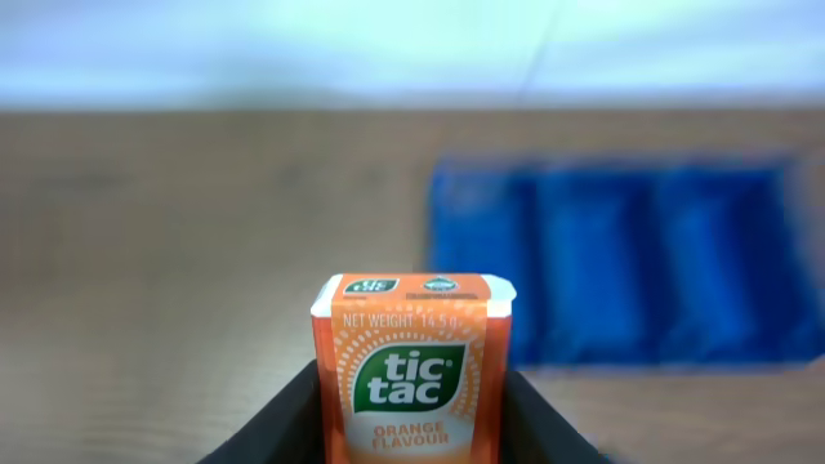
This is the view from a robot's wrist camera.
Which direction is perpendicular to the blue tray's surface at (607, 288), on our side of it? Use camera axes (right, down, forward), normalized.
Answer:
[0.01, -0.31, -0.95]
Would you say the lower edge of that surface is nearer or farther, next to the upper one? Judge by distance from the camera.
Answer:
Nearer
